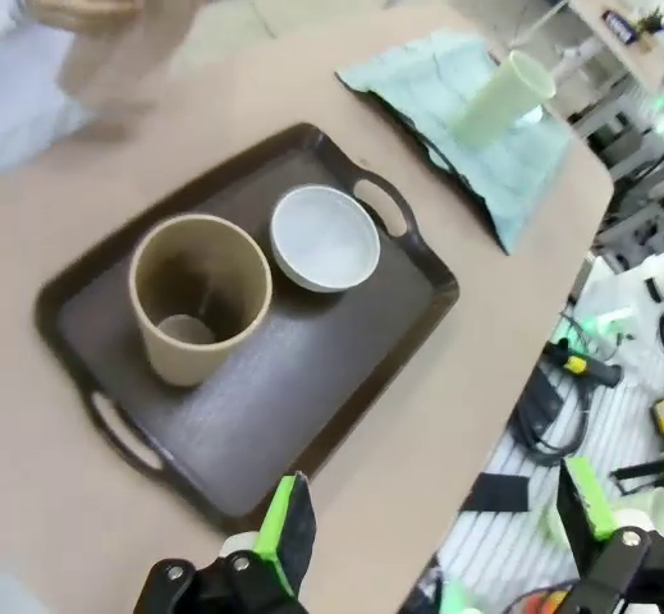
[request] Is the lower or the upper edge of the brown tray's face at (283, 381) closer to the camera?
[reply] Lower.
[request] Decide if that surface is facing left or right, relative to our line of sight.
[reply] Right.
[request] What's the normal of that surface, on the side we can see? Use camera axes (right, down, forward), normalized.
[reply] (0.38, -0.34, -0.86)
